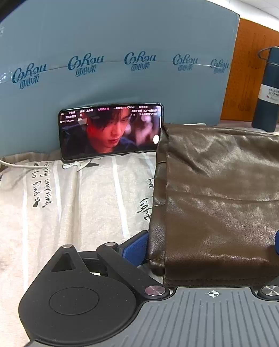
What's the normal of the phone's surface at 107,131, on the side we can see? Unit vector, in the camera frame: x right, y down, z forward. x=0.21, y=0.15, z=-0.97
